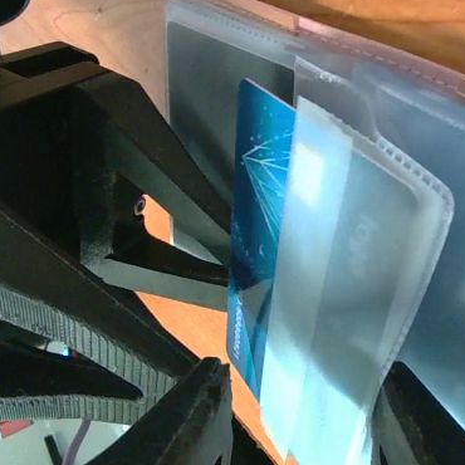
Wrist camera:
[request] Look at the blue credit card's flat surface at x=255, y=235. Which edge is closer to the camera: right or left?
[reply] right
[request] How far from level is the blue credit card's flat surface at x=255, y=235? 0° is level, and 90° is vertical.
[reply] 2 degrees
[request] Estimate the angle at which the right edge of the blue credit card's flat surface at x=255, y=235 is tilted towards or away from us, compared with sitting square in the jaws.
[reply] 51 degrees towards
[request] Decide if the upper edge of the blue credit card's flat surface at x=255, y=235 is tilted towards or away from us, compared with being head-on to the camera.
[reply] towards
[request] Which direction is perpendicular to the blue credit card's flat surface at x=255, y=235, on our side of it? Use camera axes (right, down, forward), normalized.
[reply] (-0.86, 0.24, -0.45)
